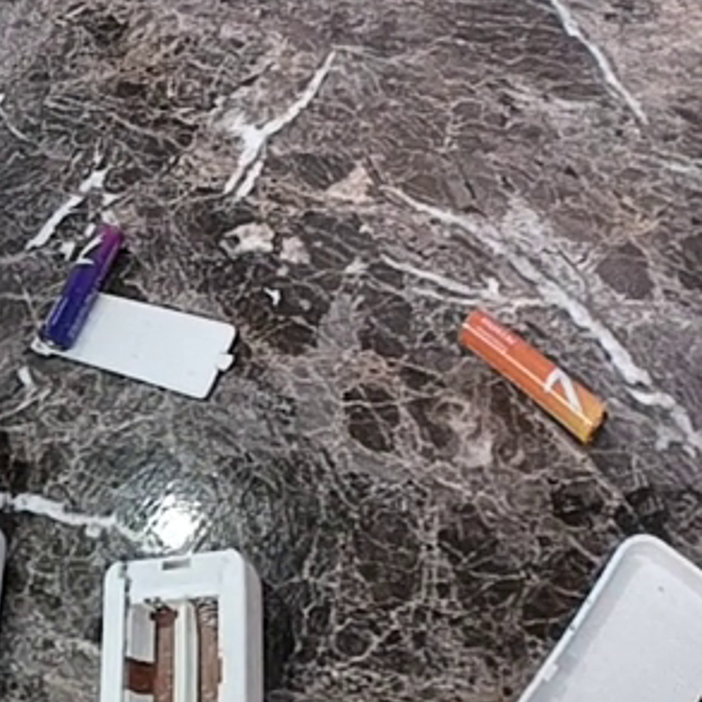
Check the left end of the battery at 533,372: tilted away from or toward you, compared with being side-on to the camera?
away from me
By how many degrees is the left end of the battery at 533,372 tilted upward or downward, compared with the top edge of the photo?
39° upward
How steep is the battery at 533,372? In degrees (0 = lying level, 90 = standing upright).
2°
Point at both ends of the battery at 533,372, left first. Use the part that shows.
466,321 and 598,427
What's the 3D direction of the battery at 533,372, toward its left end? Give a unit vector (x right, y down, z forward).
x=-0.72, y=-0.54, z=0.45
